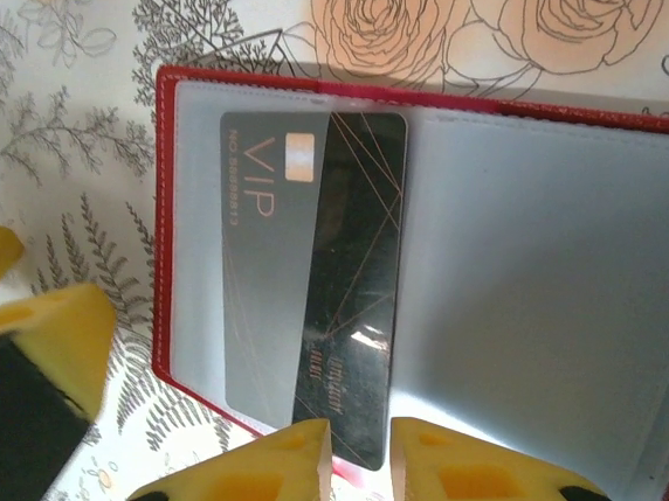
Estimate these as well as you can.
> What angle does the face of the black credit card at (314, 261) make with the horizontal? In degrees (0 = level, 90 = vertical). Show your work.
Normal (right, down, forward): [-0.59, 0.07, -0.80]
Up: [-0.56, 0.15, -0.82]
Result: 5°
